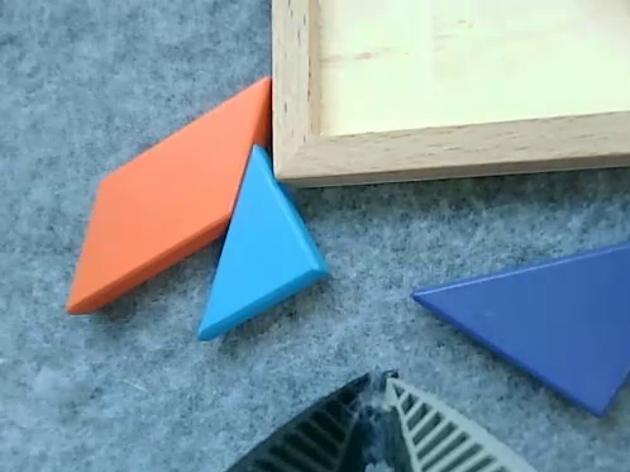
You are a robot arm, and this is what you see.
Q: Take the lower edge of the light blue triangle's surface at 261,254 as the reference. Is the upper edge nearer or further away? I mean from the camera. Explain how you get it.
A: Normal (right, down, forward): [-0.32, -0.18, -0.93]
Result: Further away.
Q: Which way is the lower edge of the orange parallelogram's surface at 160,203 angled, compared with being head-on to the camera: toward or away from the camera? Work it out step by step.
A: Normal (right, down, forward): [-0.33, -0.18, -0.93]
Result: Toward.
